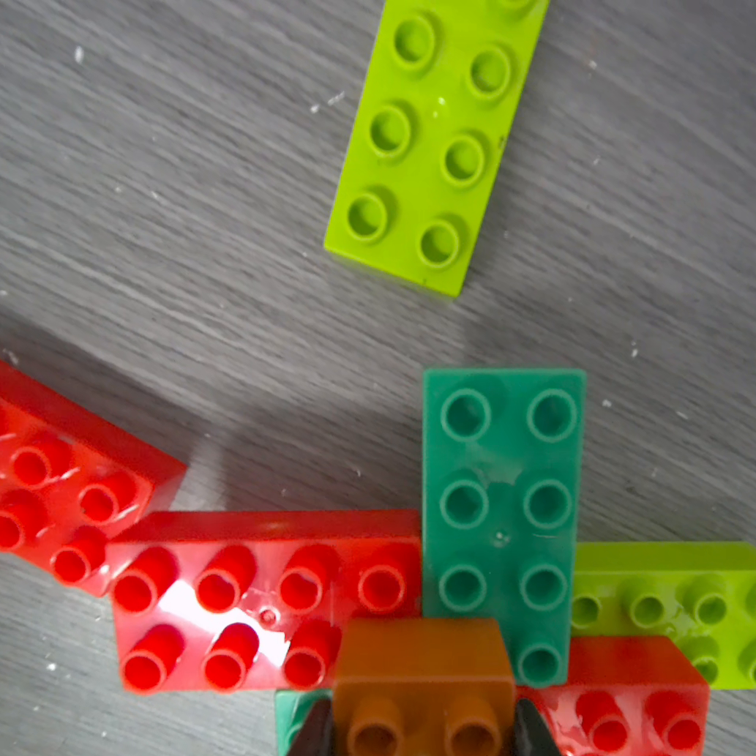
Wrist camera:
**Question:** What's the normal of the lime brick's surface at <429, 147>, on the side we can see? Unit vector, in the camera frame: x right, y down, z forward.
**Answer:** x=-0.10, y=0.09, z=-0.99

